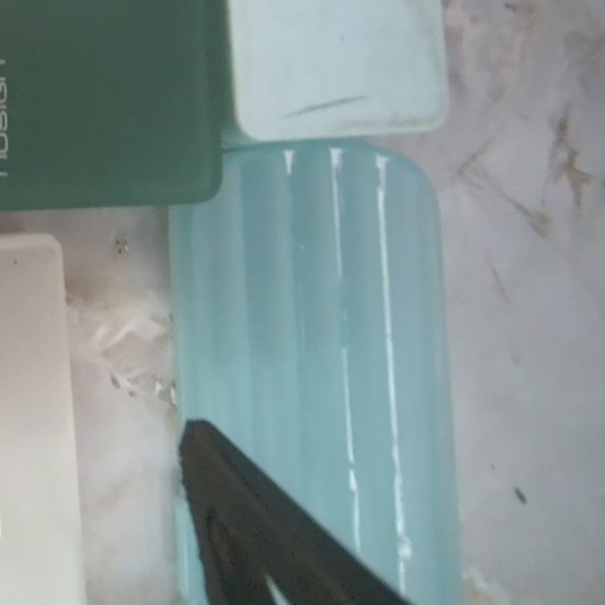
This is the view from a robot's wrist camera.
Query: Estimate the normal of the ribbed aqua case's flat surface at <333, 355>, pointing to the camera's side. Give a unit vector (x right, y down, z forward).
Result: x=0.61, y=0.19, z=-0.77
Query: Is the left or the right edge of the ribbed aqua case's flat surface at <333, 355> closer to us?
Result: left
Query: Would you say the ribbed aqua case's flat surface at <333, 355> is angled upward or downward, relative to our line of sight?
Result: down
